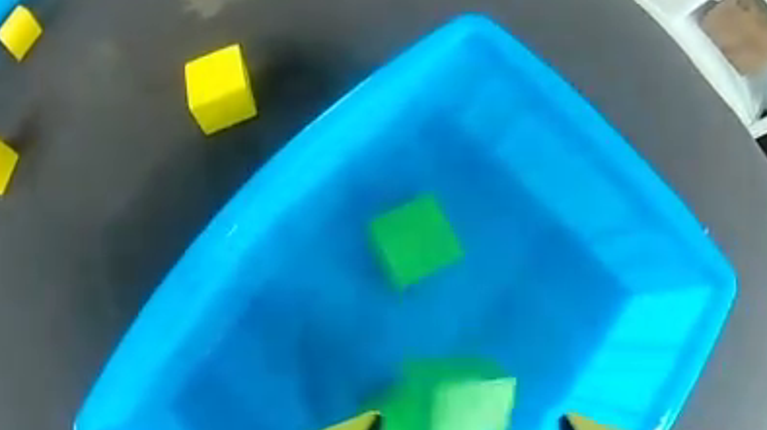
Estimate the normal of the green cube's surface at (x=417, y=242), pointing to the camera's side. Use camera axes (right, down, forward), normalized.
[0.08, -0.21, -0.97]
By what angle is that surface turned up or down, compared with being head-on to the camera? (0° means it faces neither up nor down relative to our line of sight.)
up by 9°
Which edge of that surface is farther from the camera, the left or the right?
right
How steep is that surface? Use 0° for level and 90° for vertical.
4°
